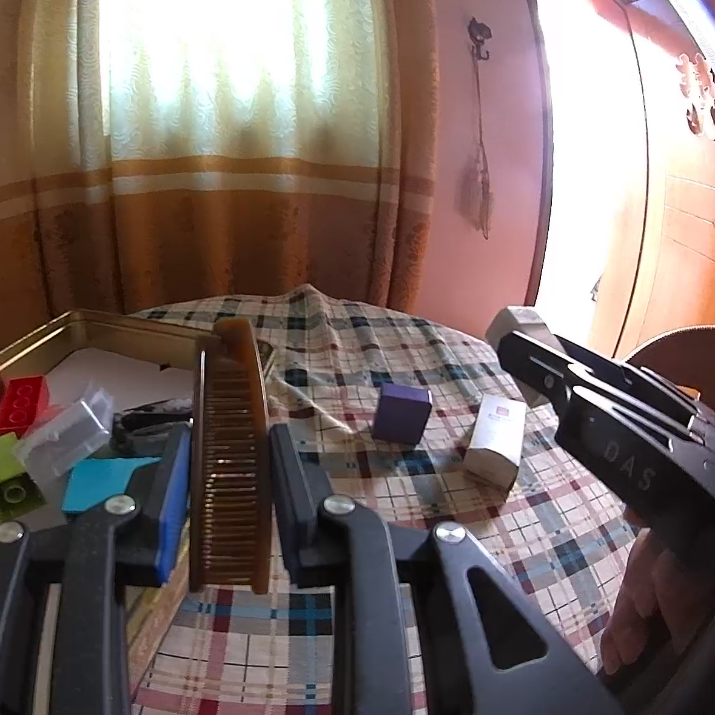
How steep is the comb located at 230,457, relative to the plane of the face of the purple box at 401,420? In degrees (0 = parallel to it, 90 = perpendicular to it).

57°

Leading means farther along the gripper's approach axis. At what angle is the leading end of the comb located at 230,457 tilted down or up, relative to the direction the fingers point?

35° up

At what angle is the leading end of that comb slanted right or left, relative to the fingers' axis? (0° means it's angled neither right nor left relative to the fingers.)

0°

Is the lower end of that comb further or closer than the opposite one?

closer

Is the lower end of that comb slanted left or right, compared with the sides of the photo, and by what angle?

0°

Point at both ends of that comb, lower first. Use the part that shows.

231,594 and 229,318

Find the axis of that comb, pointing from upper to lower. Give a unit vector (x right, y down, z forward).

[0.22, 0.80, -0.56]

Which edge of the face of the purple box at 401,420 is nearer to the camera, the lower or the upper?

upper

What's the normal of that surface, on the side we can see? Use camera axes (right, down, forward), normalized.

[-0.03, 0.41, -0.91]

